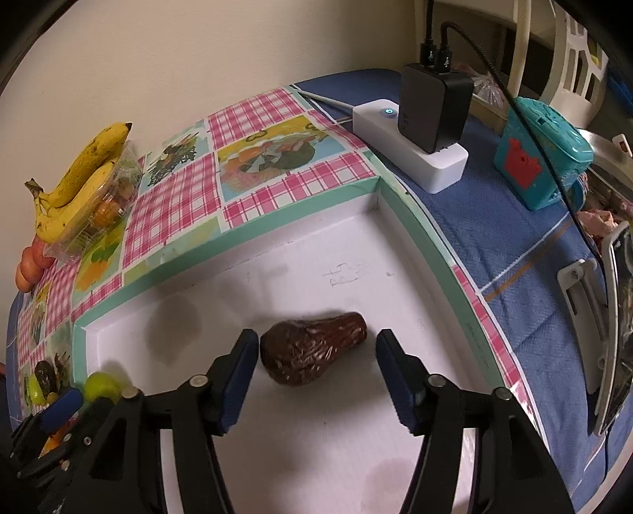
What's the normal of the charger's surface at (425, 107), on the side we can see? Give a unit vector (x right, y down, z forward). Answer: [-0.82, 0.55, -0.15]
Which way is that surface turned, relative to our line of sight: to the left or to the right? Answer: to the left
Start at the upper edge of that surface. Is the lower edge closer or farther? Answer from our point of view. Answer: farther
